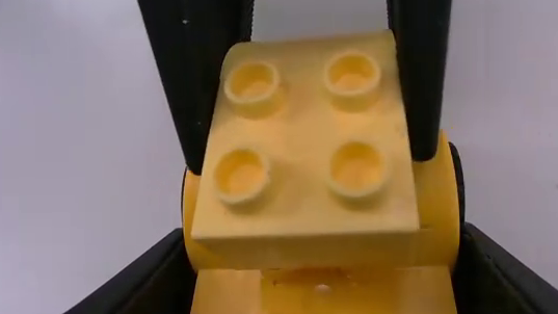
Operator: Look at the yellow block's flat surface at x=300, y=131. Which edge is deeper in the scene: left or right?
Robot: left
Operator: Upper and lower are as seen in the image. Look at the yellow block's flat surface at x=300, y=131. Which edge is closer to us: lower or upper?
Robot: lower
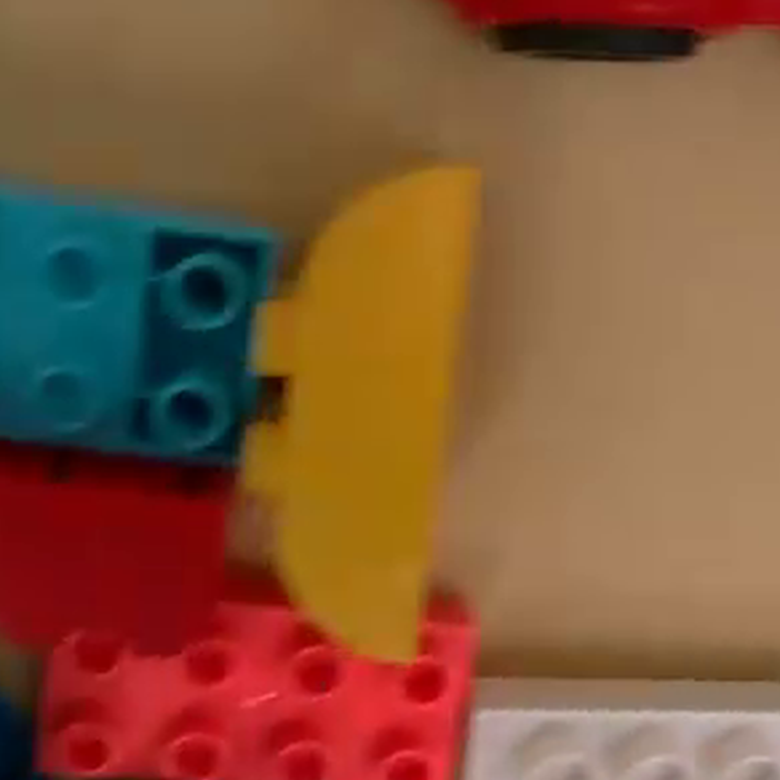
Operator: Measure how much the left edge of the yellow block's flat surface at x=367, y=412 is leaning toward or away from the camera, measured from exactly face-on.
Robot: away by 1°
